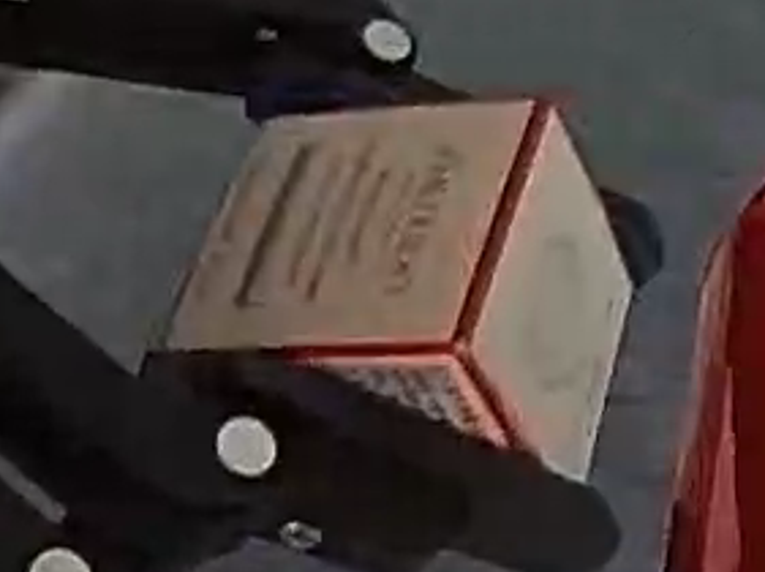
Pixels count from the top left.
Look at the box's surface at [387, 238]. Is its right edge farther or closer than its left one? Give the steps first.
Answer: Normal (right, down, forward): x=-0.34, y=-0.67, z=-0.66
Result: closer
